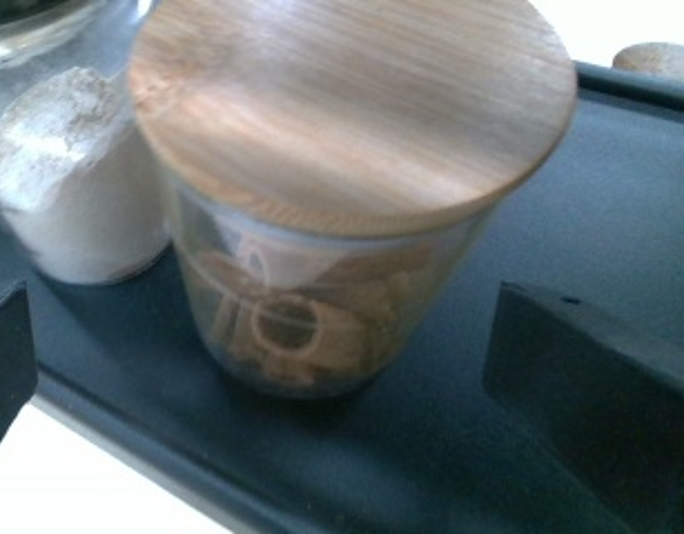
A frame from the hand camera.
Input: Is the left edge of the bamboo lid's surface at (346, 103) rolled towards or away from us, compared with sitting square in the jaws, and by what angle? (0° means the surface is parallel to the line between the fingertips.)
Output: Away by 5 deg.
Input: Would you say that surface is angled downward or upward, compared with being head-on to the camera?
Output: Up.
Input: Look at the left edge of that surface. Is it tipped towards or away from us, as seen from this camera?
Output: Towards.
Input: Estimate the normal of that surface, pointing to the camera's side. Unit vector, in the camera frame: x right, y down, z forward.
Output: [0.15, -0.50, -0.85]
